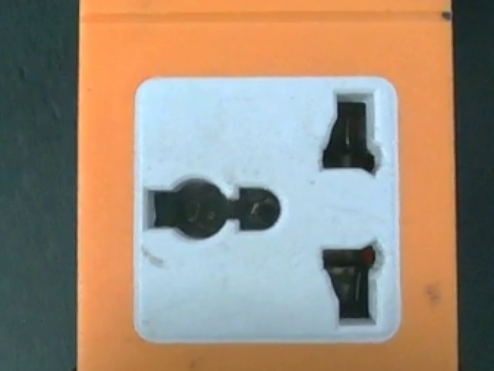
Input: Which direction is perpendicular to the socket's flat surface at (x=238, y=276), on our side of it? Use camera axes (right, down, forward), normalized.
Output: x=-0.01, y=-0.07, z=-1.00
